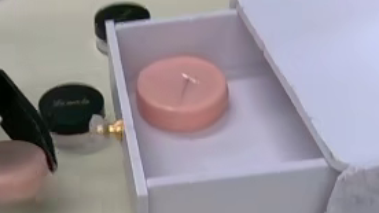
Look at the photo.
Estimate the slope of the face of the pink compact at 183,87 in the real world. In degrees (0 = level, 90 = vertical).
3 degrees.
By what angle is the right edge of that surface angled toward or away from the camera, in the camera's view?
Away by 1 degree.
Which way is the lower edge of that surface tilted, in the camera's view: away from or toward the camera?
Toward.
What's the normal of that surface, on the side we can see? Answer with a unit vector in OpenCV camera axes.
x=0.02, y=-0.78, z=-0.63
